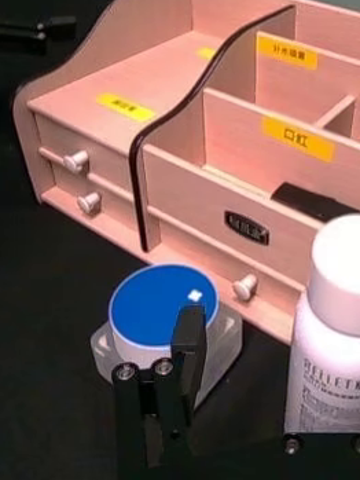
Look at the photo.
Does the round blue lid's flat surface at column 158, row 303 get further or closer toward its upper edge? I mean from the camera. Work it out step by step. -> Normal (right, down, forward): [-0.09, -0.74, -0.67]
Result: Further.
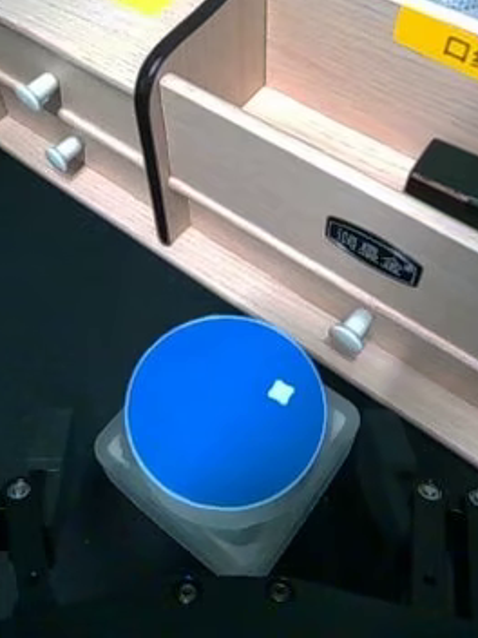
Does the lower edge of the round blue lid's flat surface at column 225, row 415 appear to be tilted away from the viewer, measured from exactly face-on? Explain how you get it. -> Normal (right, down, forward): [-0.03, -0.49, -0.87]
Result: No.
